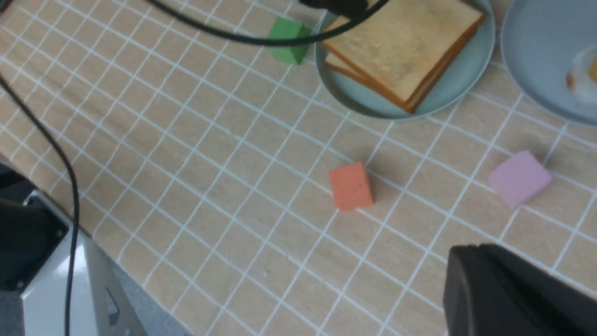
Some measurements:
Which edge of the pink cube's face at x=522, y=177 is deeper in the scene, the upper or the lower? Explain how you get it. Normal (right, down, forward): [-0.33, -0.30, -0.90]
Result: Upper.
